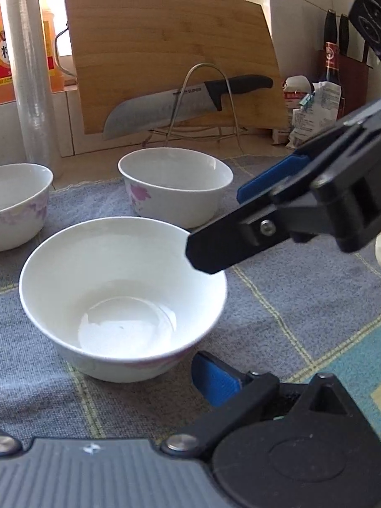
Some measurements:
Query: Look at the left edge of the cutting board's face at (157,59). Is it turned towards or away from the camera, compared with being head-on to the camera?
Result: Towards.
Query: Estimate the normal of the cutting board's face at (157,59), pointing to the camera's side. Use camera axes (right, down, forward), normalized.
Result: x=0.43, y=0.24, z=-0.87
